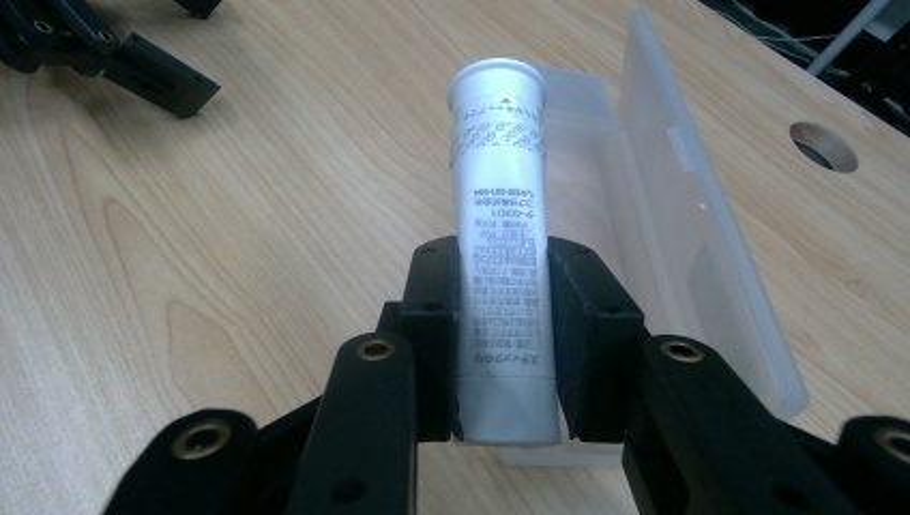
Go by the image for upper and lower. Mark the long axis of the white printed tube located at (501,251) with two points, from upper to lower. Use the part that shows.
(491,59) and (511,443)
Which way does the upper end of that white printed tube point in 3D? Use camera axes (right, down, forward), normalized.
[-0.02, -0.95, 0.31]
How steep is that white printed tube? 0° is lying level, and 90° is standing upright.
15°
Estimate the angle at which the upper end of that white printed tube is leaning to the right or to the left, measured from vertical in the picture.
3° left
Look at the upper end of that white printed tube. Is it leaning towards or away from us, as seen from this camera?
away
